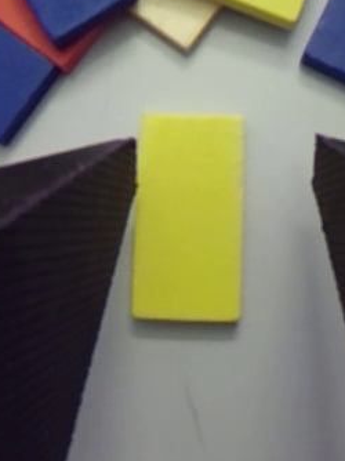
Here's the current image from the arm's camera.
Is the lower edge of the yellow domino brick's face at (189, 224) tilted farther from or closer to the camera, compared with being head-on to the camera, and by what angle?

Closer to the camera by 3 deg.

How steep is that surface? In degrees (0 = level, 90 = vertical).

1 deg.

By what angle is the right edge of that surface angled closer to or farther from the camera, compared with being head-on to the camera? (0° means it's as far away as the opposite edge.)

Closer to the camera by 2 deg.

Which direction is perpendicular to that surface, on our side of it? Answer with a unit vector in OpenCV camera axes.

[-0.06, -0.04, -1.00]

